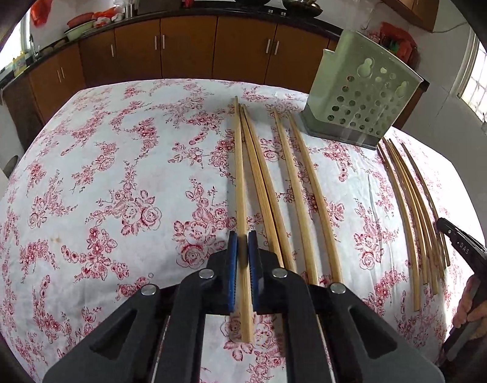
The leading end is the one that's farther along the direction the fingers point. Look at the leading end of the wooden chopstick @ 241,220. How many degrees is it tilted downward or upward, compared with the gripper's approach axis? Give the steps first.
Ends: upper 236,96; lower 248,342
Axis, lower to upper (right, down, forward): x=-0.05, y=-0.83, z=0.56
Fingers: x=-0.01, y=-0.27, z=0.96
Result: 40° upward
